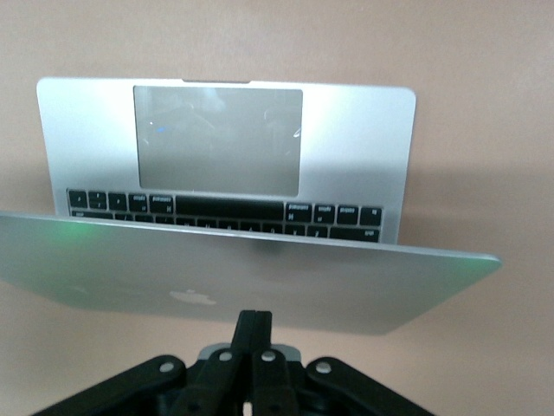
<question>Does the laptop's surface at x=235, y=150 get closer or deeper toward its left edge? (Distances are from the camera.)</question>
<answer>deeper</answer>
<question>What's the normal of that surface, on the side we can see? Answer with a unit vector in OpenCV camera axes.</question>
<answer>(-0.10, 0.25, -0.96)</answer>
